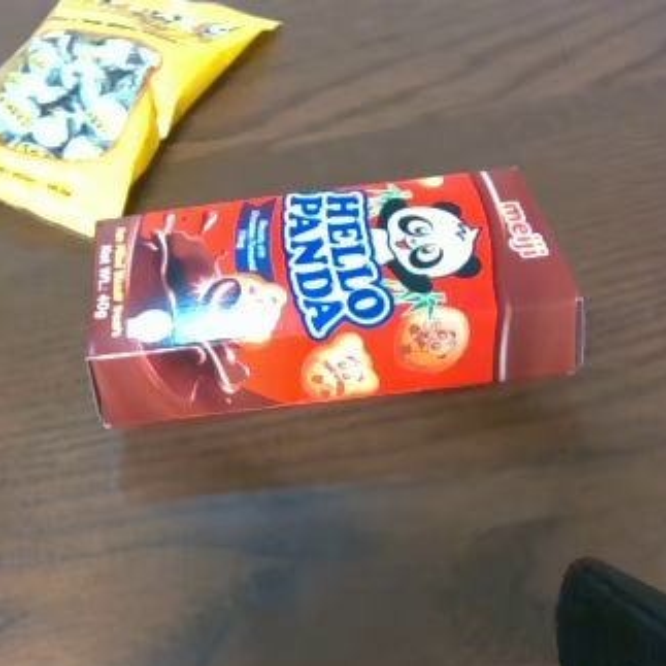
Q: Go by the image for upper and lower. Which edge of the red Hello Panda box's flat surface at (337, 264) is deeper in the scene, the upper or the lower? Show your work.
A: Normal (right, down, forward): x=0.02, y=-0.59, z=-0.80
Result: upper
